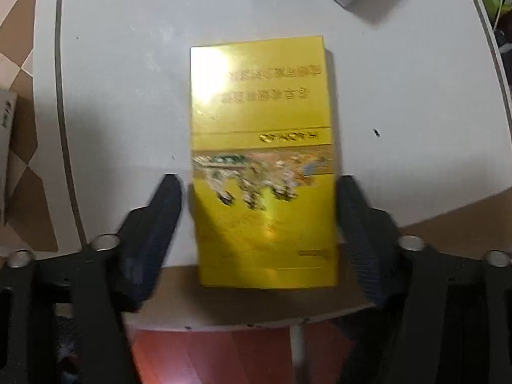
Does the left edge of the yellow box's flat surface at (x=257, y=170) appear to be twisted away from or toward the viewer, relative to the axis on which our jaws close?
Away from the viewer
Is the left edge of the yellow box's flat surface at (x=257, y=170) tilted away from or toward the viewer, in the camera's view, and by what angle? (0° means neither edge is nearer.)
8 degrees away from the viewer
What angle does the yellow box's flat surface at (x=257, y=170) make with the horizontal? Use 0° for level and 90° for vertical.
2 degrees
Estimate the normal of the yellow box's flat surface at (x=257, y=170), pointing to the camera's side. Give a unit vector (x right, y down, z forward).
x=-0.15, y=0.12, z=-0.98
